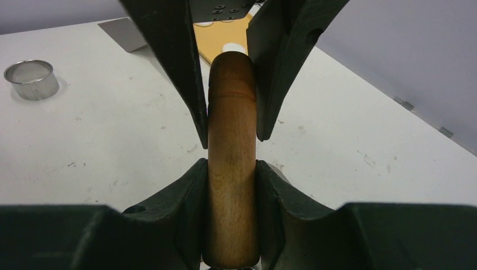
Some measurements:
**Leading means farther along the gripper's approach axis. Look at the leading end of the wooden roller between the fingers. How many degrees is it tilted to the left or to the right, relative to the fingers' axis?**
0°

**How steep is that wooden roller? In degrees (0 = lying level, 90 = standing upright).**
21°

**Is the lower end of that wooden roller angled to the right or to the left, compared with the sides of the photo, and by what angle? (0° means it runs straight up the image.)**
Left by 1°

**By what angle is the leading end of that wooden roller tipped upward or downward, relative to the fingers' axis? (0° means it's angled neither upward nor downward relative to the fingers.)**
Up by 21°

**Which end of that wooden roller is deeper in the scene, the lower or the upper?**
Upper

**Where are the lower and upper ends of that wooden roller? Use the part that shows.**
(x=230, y=268) and (x=233, y=52)

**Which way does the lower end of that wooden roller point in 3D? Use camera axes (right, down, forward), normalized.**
(0.00, 0.94, -0.33)

